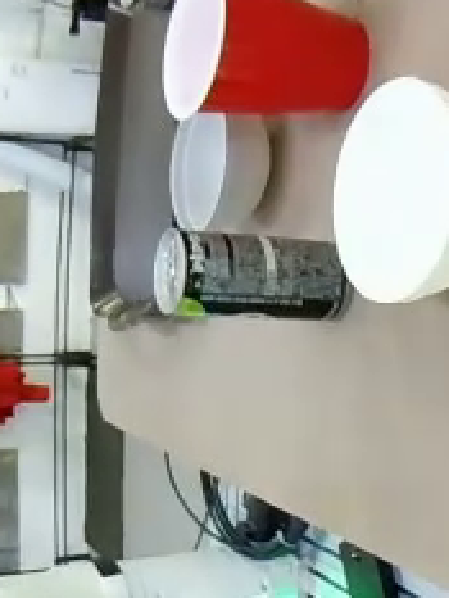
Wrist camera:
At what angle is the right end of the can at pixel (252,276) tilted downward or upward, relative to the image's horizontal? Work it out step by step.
Ends: right (348,278); left (155,276)
Result: 0°
